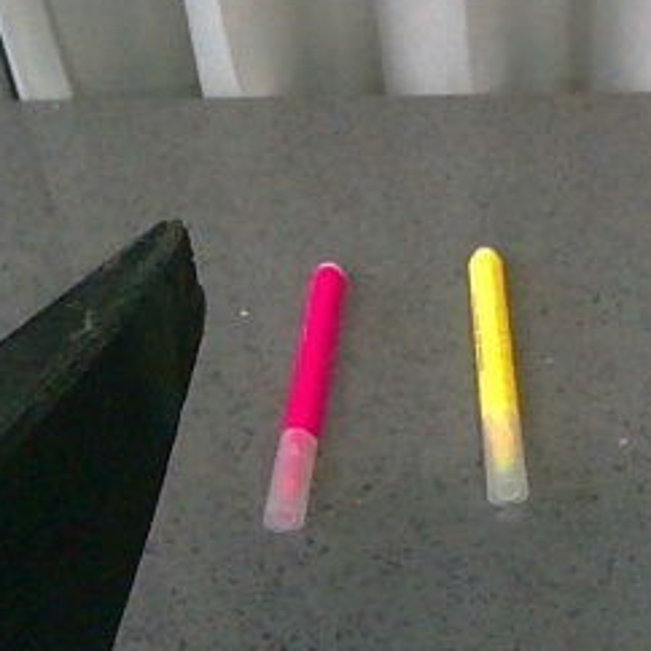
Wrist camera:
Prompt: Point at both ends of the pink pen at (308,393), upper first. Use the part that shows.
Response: (332,264) and (282,532)

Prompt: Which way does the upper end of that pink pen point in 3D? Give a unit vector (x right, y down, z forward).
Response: x=0.12, y=-0.73, z=0.67

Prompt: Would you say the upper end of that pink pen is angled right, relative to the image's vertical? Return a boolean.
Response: True

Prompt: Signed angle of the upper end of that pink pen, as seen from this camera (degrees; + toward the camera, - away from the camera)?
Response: -39

